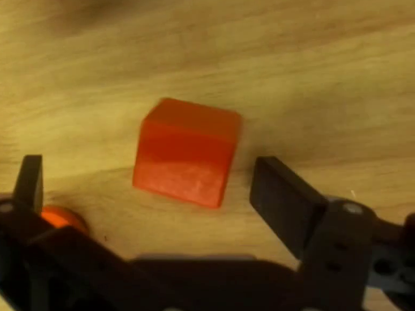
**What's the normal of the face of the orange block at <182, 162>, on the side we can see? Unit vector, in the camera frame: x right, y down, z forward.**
(-0.10, 0.22, -0.97)

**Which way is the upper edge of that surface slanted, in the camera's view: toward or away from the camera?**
Toward.

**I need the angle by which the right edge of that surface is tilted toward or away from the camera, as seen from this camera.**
9° toward.

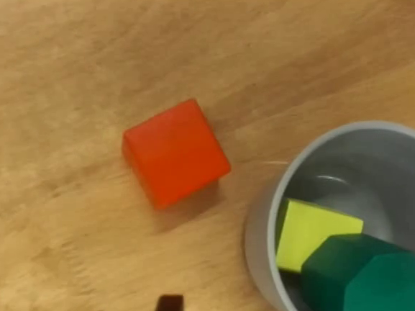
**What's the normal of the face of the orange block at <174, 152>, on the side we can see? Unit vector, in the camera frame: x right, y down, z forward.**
(0.17, -0.18, -0.97)

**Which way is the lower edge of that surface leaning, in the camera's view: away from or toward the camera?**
Toward.

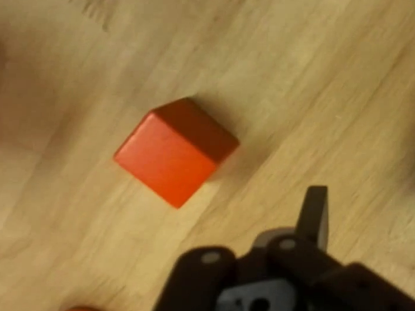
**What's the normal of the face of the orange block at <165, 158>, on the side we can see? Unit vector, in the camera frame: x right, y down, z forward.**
(-0.32, 0.30, -0.90)

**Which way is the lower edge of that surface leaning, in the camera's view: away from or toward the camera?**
Away.

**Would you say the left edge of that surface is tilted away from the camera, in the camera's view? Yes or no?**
Yes.

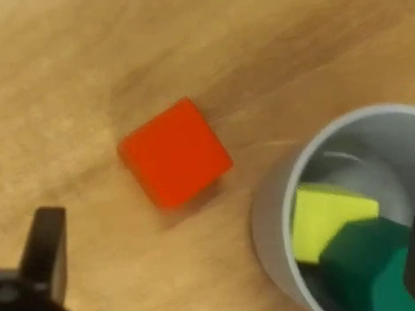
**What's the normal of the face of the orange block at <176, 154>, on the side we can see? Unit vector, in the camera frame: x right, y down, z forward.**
(0.22, -0.09, -0.97)

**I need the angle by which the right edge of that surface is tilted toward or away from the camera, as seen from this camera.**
10° away.

